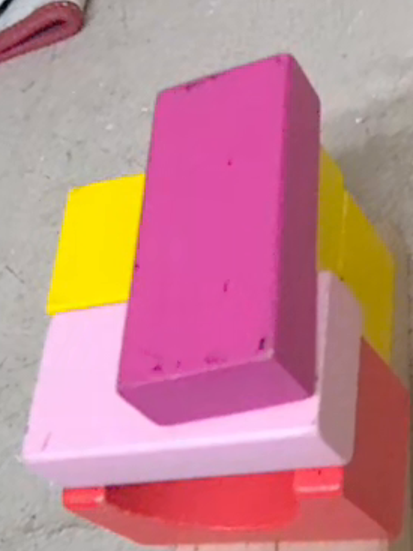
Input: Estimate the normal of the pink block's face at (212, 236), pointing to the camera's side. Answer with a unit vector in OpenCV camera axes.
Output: (-0.49, -0.51, -0.71)
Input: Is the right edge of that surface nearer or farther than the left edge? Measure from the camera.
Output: nearer
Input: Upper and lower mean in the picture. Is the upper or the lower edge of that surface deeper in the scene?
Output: the upper edge
